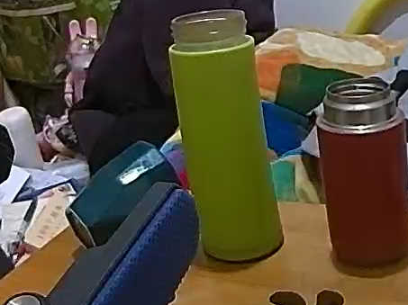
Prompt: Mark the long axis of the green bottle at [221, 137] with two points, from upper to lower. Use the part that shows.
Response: [202, 12] and [248, 260]

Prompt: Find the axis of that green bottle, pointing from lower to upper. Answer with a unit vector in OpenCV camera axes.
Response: [-0.18, -0.92, -0.35]

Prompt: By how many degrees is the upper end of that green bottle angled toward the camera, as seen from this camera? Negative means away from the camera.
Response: 20

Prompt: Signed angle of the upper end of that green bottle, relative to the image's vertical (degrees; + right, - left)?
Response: -11

